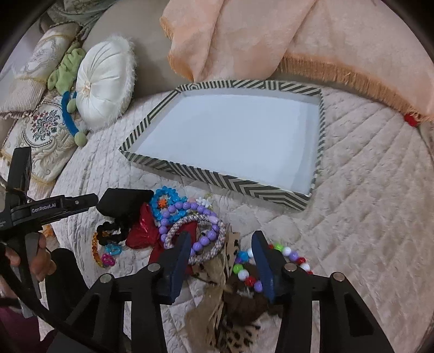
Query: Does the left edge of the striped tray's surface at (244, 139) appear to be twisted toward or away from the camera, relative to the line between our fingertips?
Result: away
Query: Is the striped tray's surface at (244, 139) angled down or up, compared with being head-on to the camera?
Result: up
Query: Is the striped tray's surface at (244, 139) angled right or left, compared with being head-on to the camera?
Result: left
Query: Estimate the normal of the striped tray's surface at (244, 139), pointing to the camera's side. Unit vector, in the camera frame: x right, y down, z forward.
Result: x=-0.28, y=-0.55, z=-0.78
